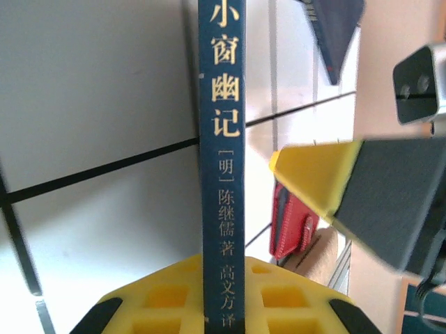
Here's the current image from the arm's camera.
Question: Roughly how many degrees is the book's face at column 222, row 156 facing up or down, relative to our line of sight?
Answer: Down by 2°

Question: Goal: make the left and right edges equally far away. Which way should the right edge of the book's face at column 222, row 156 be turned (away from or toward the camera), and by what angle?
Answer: Turn it toward the camera by 3°

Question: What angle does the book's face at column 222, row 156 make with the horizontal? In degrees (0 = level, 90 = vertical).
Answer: 50°

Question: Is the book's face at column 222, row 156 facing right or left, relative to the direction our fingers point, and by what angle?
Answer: Right by 3°

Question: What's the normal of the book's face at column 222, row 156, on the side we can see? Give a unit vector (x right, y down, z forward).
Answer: [0.05, 0.08, -1.00]

